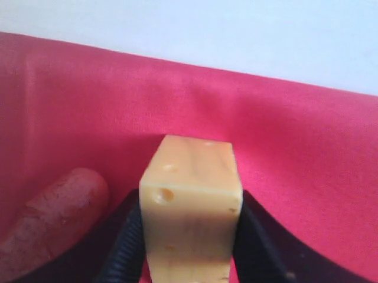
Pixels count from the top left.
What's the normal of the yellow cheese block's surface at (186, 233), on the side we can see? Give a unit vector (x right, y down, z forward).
(-0.10, 0.50, -0.86)
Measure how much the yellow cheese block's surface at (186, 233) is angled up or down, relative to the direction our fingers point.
7° down.
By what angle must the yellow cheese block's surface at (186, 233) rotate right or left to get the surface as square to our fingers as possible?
Turn it 6° right.
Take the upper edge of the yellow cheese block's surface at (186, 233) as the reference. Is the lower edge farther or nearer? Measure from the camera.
Farther.
